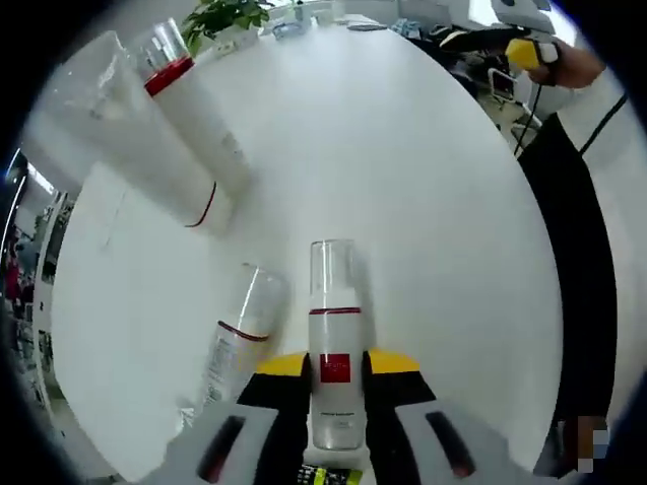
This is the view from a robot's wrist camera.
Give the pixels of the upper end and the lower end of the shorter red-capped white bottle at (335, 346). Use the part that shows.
(333, 240) and (337, 449)
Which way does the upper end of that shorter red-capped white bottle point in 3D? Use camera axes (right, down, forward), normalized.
x=0.00, y=-0.93, z=0.36
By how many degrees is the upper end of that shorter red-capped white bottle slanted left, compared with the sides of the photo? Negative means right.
1
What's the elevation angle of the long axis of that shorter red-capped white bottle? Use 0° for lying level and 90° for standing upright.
2 degrees
